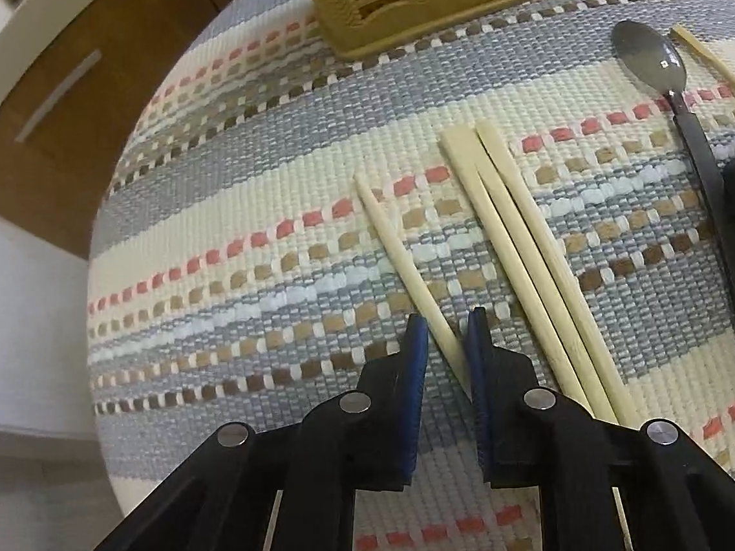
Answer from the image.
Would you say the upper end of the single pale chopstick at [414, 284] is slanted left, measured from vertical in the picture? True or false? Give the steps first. Ends: upper [355, 173]; lower [476, 393]
Result: True
